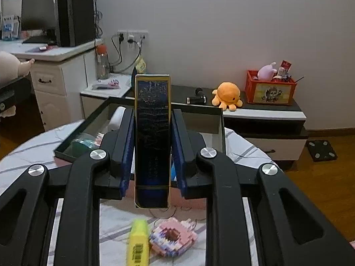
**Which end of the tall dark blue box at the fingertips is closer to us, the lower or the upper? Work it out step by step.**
Ends: upper (155, 73); lower (151, 208)
Axis, lower to upper (right, down, forward): (0.02, -0.99, -0.10)
Result: Upper.

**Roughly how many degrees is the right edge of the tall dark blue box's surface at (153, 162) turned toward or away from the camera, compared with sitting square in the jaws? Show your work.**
Normal (right, down, forward): (0.15, 0.07, -0.99)
Line between the fingertips: (0.99, -0.02, 0.13)
Result: Away by 1 degree.

